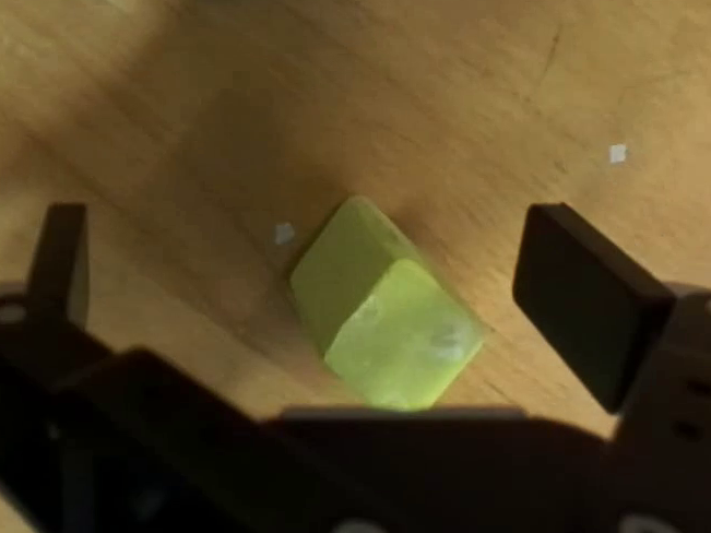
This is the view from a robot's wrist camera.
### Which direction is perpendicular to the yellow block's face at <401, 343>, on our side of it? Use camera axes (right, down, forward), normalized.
[0.16, 0.36, -0.92]

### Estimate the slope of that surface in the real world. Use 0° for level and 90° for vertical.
9 degrees.

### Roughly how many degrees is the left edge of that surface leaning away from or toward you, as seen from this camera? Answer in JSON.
{"direction": "toward", "degrees": 13}

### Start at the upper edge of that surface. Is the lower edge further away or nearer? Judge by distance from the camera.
Further away.

